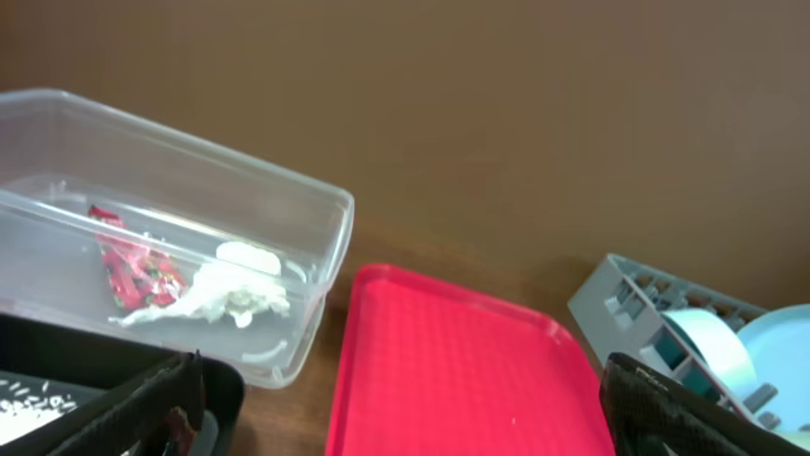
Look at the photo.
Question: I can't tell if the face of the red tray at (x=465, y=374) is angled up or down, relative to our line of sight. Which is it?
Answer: Up.

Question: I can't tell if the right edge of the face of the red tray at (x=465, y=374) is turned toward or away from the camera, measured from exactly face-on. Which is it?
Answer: Away from the camera.

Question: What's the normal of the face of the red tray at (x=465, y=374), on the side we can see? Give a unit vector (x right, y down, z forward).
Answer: (0.36, -0.83, -0.42)

